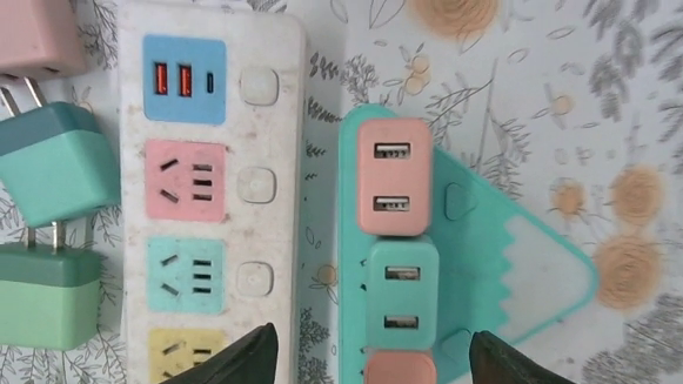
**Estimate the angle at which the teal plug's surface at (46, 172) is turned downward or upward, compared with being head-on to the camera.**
down by 1 deg

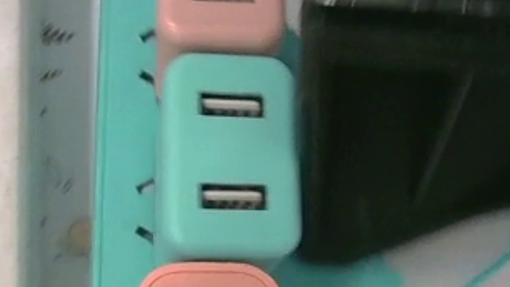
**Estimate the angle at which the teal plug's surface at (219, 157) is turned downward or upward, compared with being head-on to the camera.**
up by 18 deg

